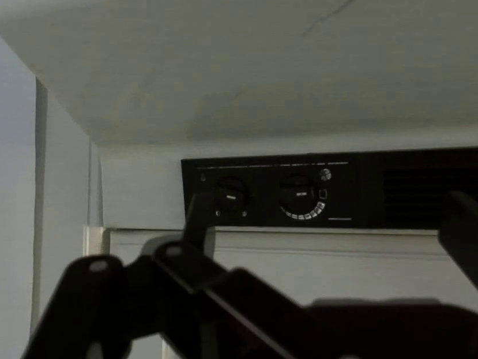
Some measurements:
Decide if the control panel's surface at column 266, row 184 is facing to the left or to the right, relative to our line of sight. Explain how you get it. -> Normal (right, down, forward): x=-0.37, y=0.11, z=-0.92
Result: to the left
